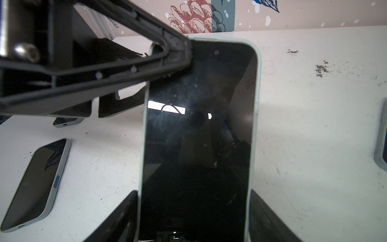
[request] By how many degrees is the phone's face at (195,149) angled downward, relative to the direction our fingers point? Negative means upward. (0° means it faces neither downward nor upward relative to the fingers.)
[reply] -27
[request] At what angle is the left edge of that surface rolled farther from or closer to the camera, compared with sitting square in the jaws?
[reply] 2° farther from the camera
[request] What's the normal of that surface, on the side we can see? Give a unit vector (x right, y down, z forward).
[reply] (-0.02, 0.02, -1.00)
